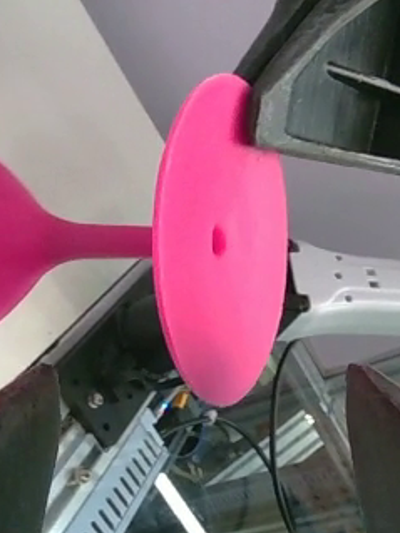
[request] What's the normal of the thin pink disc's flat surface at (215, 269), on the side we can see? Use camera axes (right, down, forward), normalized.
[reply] (0.90, 0.00, -0.44)
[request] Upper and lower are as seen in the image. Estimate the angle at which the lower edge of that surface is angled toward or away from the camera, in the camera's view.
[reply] 0 degrees.
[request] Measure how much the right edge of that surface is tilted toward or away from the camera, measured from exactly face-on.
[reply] 65 degrees away.
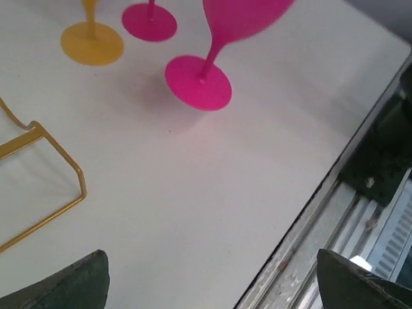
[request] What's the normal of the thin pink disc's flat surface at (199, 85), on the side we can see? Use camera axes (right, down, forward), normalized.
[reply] (0.34, -0.54, -0.77)
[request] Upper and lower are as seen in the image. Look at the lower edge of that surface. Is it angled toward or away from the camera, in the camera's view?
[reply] Toward.
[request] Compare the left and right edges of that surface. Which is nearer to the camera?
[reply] Left.
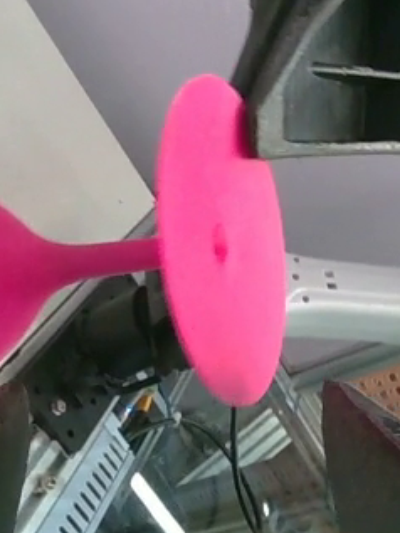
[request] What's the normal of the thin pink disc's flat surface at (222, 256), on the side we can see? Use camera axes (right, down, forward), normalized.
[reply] (0.90, -0.14, -0.41)
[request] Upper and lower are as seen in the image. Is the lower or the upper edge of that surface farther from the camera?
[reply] Upper.
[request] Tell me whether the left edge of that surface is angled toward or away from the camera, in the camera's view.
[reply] Toward.
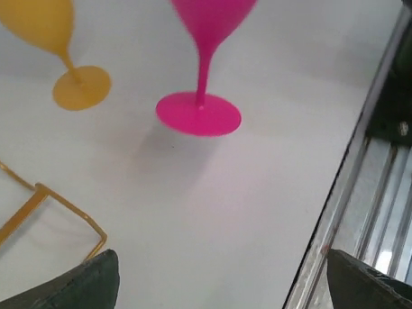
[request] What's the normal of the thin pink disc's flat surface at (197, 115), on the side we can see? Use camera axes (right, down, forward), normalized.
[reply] (0.09, -0.75, -0.66)
